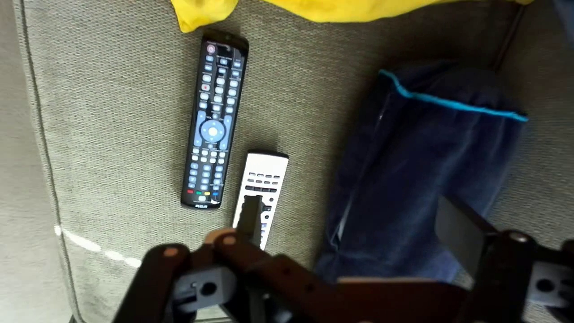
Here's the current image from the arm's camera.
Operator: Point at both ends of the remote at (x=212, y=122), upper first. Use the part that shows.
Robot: (x=224, y=32) and (x=202, y=208)
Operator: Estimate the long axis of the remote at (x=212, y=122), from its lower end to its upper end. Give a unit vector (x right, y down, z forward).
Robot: [0.21, -0.89, -0.41]
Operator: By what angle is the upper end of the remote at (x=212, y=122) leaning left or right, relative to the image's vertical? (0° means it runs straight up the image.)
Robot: Right by 7°
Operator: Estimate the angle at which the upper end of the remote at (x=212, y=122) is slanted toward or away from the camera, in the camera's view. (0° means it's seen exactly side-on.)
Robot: Toward the camera by 21°
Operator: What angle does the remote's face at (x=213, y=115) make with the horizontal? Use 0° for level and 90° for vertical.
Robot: 2°
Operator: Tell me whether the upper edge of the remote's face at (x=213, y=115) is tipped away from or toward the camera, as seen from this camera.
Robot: Toward the camera
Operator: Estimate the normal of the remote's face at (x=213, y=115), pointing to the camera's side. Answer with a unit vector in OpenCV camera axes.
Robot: [0.19, 0.44, -0.88]
